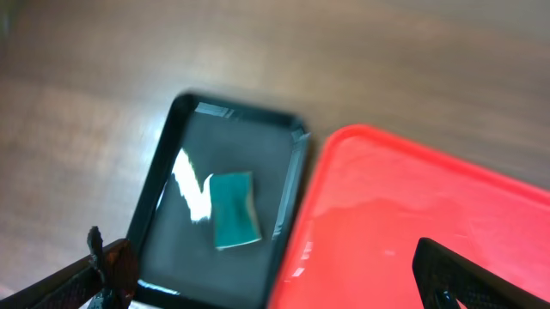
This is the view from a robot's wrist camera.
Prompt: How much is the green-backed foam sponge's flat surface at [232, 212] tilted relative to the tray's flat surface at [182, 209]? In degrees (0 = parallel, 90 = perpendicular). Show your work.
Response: Normal (right, down, forward): (-0.01, -0.22, -0.98)
Other normal: (-0.01, -0.22, -0.98)
Result: 0°

